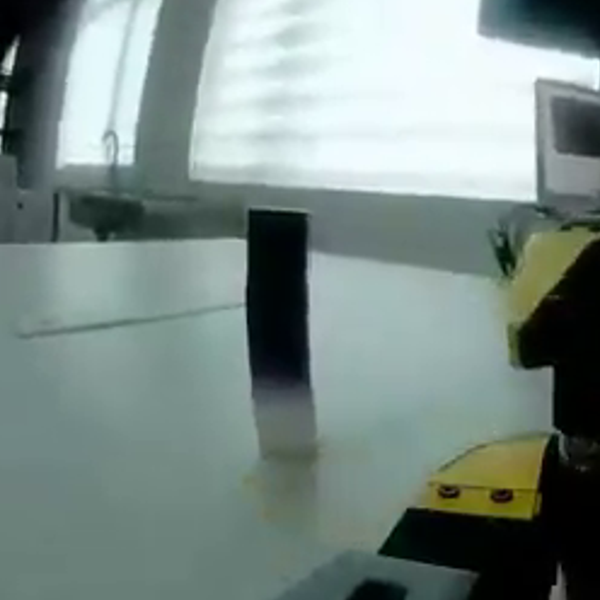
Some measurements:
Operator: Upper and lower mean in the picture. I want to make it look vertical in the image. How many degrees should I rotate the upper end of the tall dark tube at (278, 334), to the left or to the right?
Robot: turn it 3° right
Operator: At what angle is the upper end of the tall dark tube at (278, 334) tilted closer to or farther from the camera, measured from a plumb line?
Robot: 0°
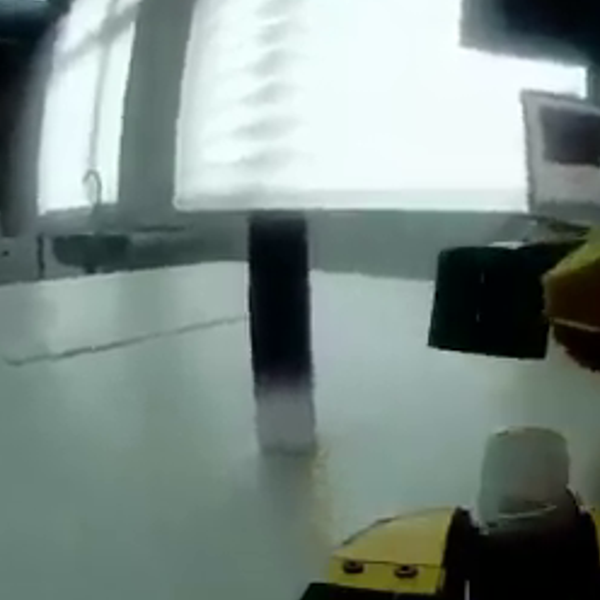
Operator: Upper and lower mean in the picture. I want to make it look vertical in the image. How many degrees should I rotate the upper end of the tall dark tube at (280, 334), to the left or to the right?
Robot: turn it 3° right
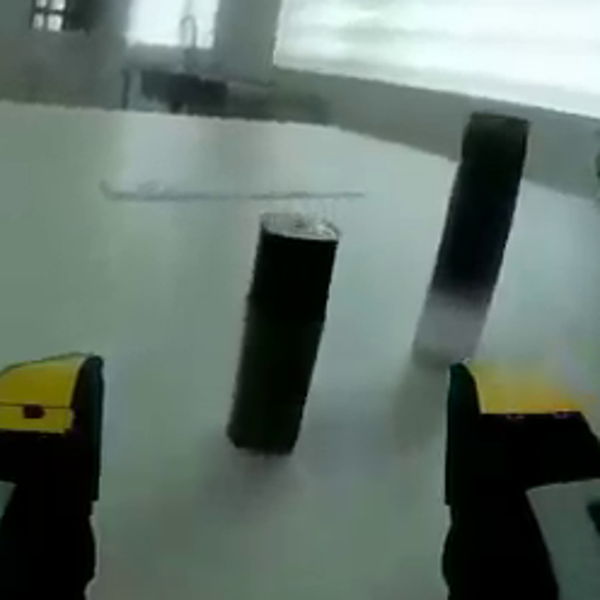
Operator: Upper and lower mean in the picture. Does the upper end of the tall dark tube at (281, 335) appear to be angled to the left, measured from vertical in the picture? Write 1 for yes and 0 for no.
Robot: 0
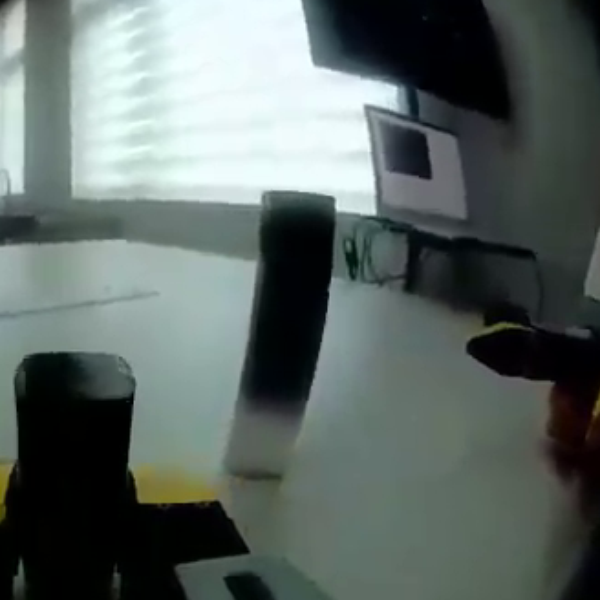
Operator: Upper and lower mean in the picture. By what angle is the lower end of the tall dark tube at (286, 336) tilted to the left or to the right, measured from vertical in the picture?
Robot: 10° left
